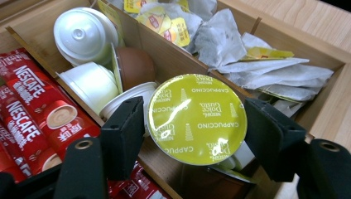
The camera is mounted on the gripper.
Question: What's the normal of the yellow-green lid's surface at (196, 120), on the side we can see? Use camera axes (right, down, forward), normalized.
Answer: [0.10, -0.52, -0.85]

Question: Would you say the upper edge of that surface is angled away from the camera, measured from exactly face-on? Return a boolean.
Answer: True

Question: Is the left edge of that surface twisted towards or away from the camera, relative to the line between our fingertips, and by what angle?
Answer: 6 deg towards.

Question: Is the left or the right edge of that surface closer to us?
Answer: Left.

